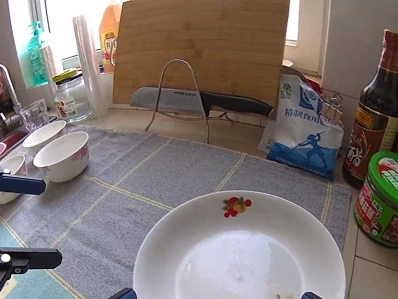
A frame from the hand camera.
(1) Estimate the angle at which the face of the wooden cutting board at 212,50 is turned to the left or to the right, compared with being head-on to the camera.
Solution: Left by 24 degrees
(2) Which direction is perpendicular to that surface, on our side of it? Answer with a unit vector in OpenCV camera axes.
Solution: (-0.43, 0.17, -0.89)
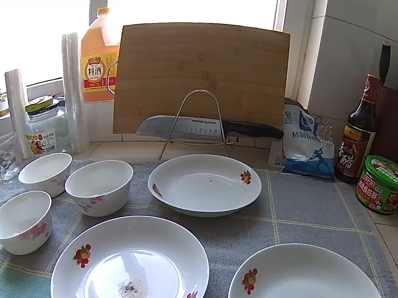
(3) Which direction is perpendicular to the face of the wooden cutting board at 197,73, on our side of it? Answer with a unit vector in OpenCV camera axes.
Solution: (-0.03, 0.08, -1.00)
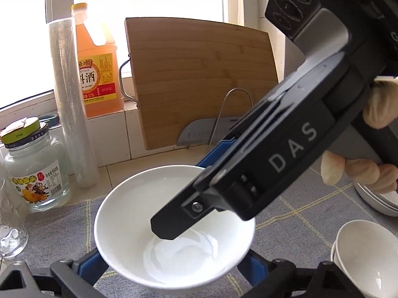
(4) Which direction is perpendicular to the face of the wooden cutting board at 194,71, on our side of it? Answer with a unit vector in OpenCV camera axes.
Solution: (0.52, 0.06, -0.85)
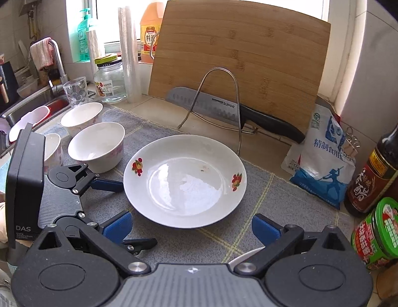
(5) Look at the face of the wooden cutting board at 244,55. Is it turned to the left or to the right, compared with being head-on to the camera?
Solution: Left
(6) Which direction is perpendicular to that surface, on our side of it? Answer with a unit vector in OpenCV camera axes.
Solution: (-0.44, 0.27, -0.86)
